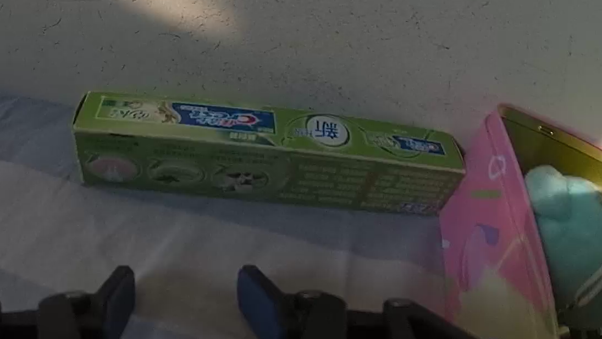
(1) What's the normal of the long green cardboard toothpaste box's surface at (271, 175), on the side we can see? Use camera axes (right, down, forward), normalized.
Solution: x=0.15, y=0.58, z=-0.80
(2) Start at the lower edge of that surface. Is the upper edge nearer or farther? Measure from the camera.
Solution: nearer
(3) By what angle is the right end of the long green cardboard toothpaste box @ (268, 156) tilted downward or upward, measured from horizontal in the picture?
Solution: downward by 7°
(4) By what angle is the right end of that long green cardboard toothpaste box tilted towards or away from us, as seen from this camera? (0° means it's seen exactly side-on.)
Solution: away from us by 12°
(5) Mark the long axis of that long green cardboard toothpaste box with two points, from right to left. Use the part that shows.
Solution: (462, 184) and (72, 133)
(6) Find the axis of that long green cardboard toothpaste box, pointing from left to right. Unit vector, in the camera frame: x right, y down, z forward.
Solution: x=0.96, y=0.12, z=0.25
